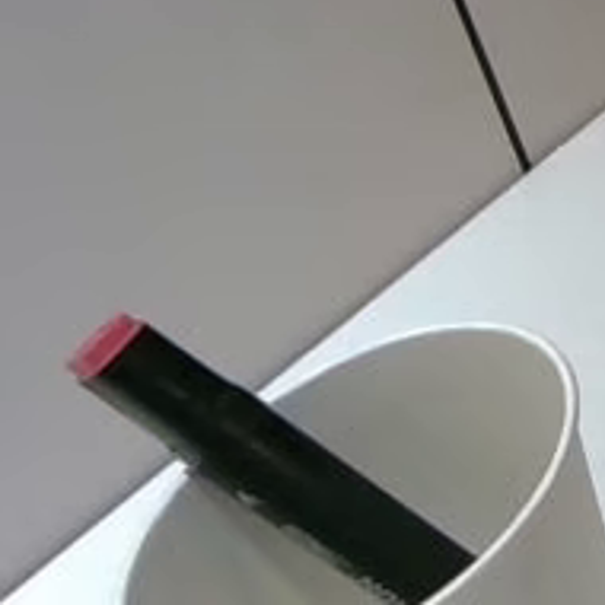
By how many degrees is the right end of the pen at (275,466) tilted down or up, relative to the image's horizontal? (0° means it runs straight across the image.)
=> Down by 35 degrees.
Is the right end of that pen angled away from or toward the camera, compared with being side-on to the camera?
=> Away.
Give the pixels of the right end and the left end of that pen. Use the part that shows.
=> (451,590) and (91,337)
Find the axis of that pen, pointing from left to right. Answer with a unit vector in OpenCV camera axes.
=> [0.75, 0.64, 0.17]
